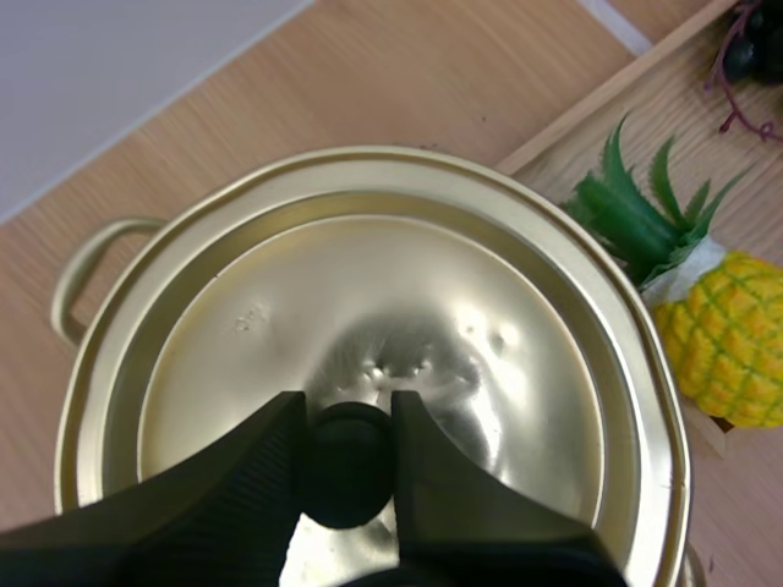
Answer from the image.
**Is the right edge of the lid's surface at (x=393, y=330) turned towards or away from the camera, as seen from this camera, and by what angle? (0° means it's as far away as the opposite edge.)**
towards the camera by 3°

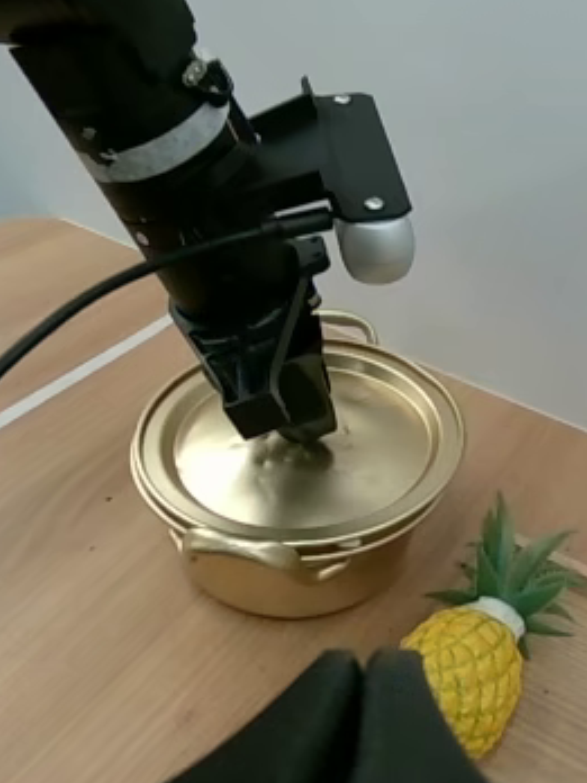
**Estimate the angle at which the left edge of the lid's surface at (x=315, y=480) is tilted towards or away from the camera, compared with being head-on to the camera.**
towards the camera by 1°

